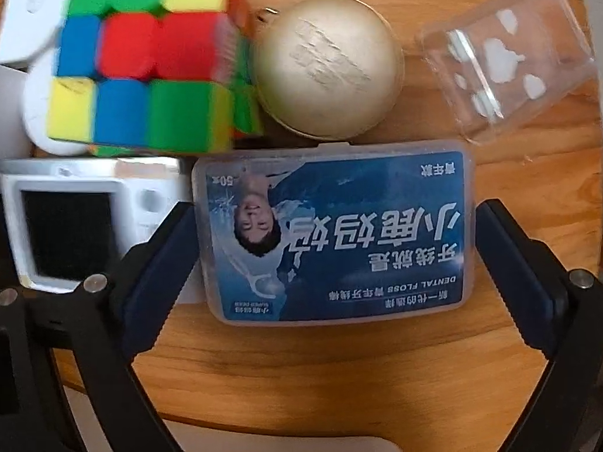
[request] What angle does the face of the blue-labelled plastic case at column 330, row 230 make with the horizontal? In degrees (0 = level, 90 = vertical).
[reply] 1°.
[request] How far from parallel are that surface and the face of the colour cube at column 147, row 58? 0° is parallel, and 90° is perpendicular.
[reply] 1°.
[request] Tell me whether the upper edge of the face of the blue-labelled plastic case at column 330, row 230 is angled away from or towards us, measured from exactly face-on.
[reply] Towards.
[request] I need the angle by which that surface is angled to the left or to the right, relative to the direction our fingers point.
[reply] Right by 5°.
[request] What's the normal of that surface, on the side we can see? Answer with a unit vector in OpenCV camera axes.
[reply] [-0.03, 0.25, -0.97]
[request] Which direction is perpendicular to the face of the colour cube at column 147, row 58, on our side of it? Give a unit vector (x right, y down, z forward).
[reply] [-0.04, 0.24, -0.97]
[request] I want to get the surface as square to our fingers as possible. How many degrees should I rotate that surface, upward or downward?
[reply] Turn it down by 20°.
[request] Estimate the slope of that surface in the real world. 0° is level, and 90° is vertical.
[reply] 1°.
